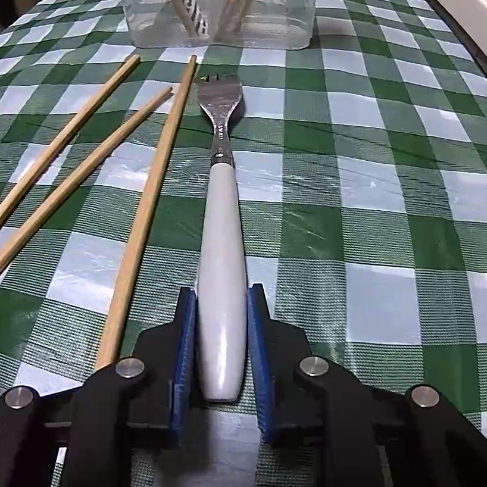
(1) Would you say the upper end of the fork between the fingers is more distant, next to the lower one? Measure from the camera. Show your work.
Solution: Ends: upper [221, 78]; lower [223, 402]
Axis, lower to upper (right, down, forward): [-0.04, -0.81, 0.59]
Result: yes
